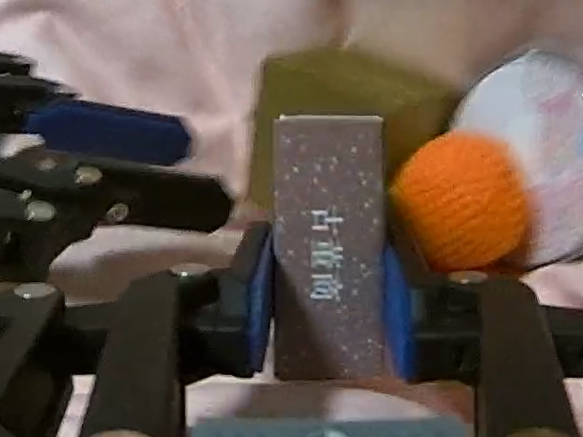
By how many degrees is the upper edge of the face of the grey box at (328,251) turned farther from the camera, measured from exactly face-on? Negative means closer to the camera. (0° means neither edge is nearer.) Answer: -2
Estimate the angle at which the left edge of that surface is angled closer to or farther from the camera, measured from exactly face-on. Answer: 4° farther
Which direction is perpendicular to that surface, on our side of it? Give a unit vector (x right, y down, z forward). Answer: [-0.11, 0.00, -0.99]
